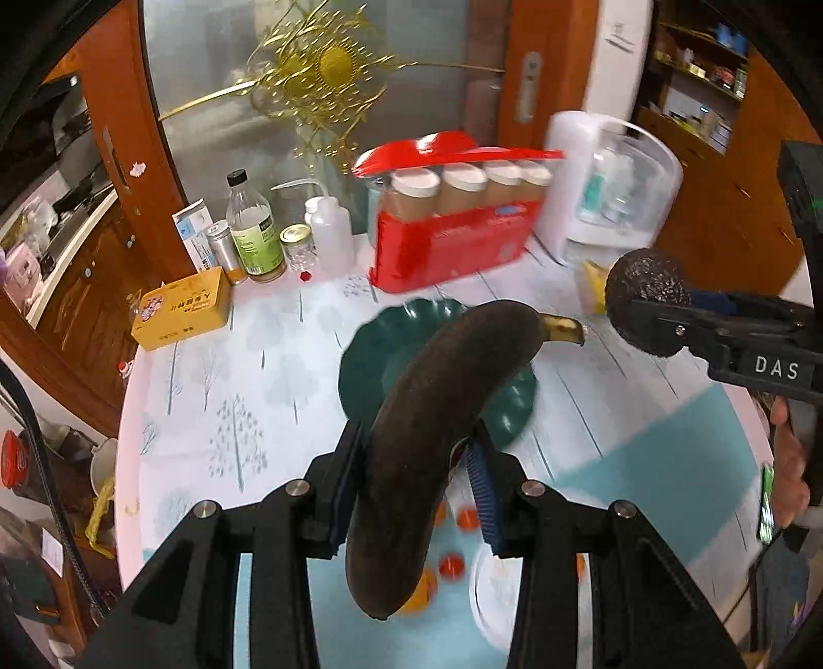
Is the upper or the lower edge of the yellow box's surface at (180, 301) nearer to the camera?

the lower edge

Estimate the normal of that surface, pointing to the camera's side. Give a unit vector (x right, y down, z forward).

[0.03, -0.60, -0.80]

